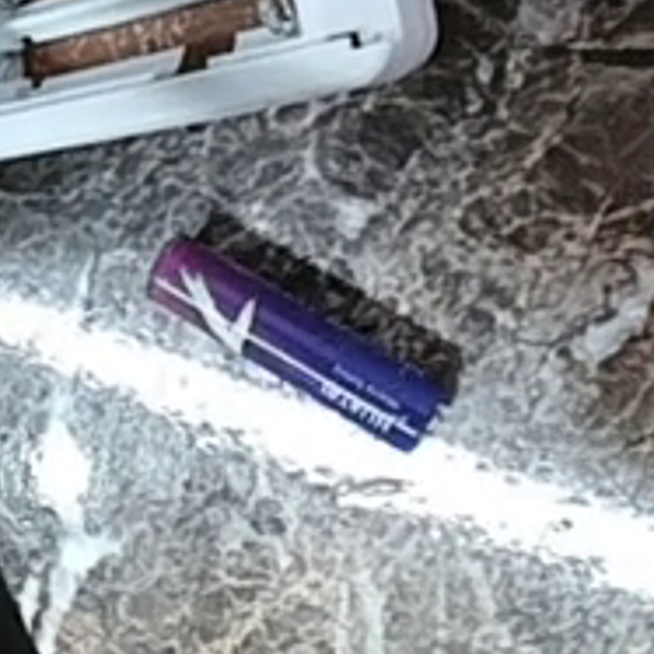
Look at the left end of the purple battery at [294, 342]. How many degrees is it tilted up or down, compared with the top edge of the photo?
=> 31° up
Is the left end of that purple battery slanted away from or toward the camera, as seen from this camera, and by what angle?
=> 6° away from the camera
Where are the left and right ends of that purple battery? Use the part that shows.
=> [156, 260] and [432, 423]
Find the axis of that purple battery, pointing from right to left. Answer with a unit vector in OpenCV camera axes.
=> (-0.86, -0.50, 0.09)
